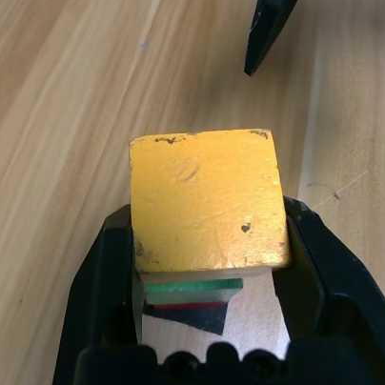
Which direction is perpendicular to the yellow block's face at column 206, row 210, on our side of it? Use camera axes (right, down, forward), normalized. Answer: (0.00, -0.31, -0.95)
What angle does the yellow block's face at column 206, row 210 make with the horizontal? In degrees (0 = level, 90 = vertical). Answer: 8 deg.
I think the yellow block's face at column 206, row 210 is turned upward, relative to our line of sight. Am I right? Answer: Yep.
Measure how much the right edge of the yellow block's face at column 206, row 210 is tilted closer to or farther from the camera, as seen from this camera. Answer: 2 deg farther.
